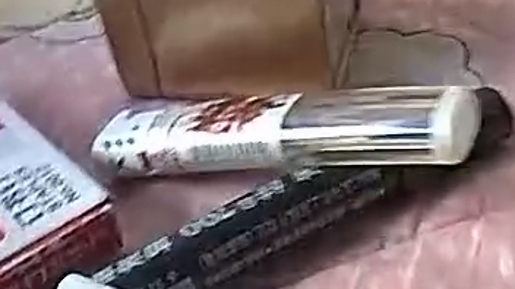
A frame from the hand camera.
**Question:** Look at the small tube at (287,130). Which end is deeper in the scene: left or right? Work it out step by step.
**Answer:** Ends: right (482,124); left (92,150)
Axis, left to right (right, down, forward): (0.91, -0.08, -0.41)
Result: Left

